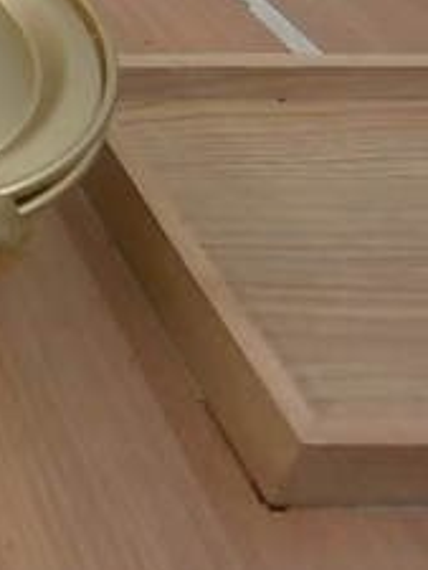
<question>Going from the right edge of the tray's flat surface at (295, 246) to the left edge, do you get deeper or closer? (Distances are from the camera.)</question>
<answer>closer</answer>
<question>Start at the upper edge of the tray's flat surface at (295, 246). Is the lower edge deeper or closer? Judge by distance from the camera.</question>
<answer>closer</answer>
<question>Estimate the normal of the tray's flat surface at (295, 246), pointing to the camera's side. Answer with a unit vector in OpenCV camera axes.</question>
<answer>(0.32, -0.70, -0.63)</answer>
